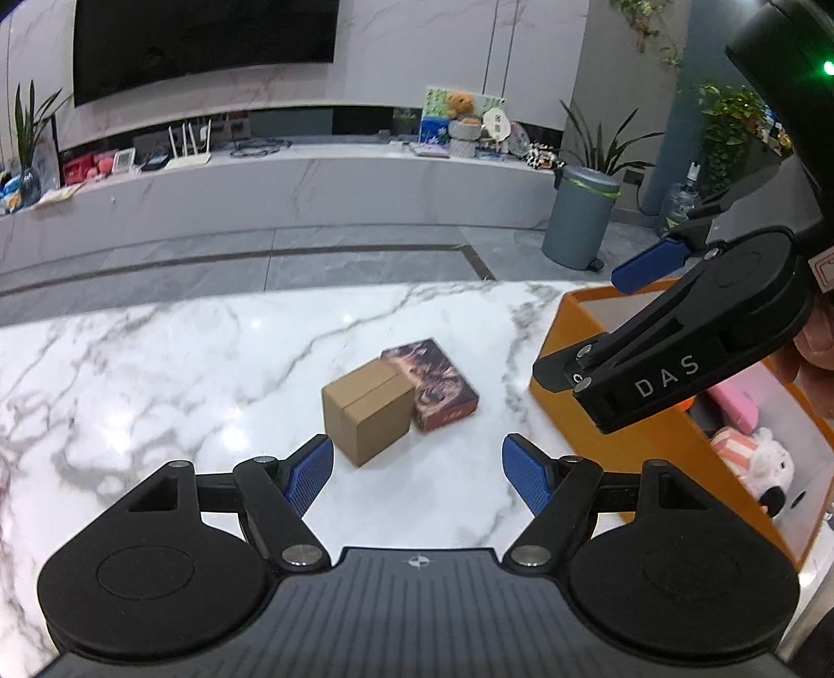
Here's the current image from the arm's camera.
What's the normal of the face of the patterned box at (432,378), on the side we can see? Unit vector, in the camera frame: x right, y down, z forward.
[0.12, -0.76, -0.64]

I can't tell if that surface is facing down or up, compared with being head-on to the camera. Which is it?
Up

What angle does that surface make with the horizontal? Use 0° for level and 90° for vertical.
1 deg

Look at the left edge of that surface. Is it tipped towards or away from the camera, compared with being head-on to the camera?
Towards the camera

